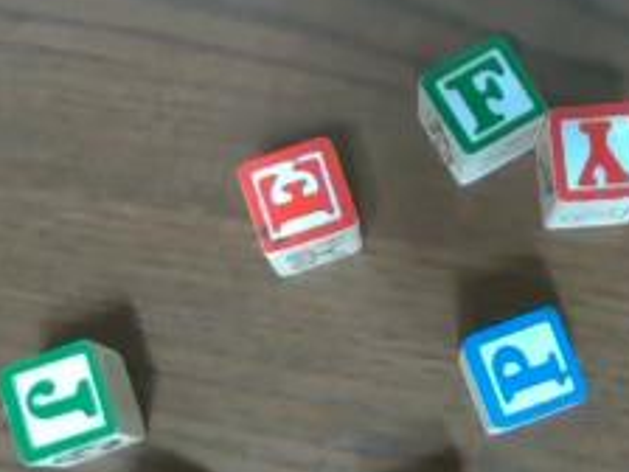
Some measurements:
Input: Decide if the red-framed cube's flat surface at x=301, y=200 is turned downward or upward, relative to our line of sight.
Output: Upward.
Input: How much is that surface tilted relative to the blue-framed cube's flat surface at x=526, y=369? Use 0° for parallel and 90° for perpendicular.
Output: 1°.
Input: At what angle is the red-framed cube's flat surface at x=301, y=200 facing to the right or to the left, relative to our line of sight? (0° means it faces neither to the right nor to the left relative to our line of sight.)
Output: 9° to the left.
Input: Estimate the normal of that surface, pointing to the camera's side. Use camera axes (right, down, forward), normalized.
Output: x=-0.13, y=-0.24, z=-0.96
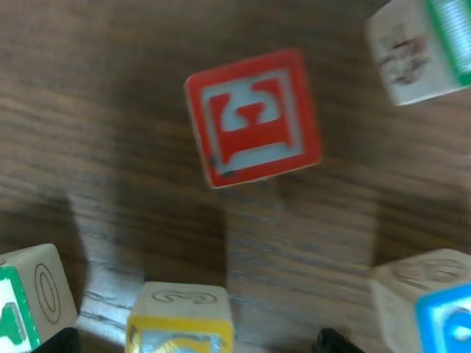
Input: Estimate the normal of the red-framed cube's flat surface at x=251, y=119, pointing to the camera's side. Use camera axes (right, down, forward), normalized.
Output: x=0.08, y=0.02, z=-1.00
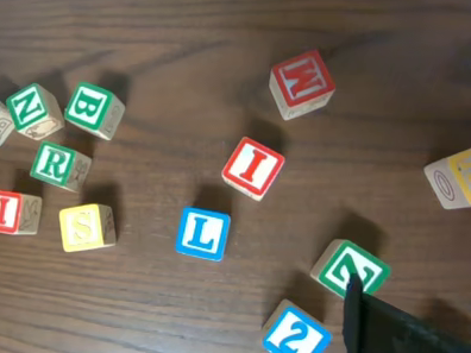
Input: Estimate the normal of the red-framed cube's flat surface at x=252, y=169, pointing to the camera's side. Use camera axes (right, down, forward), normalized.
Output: x=-0.02, y=-0.15, z=-0.99
